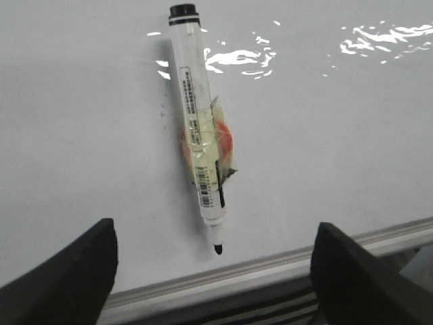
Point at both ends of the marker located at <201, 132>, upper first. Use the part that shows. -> <181, 4> and <220, 254>
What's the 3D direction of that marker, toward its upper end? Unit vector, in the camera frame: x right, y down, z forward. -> x=-0.14, y=-0.94, z=-0.30
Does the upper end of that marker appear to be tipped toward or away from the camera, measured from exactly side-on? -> Toward the camera.
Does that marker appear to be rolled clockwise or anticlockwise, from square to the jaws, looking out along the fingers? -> Anticlockwise.
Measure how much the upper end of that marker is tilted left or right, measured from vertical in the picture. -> 9° left.
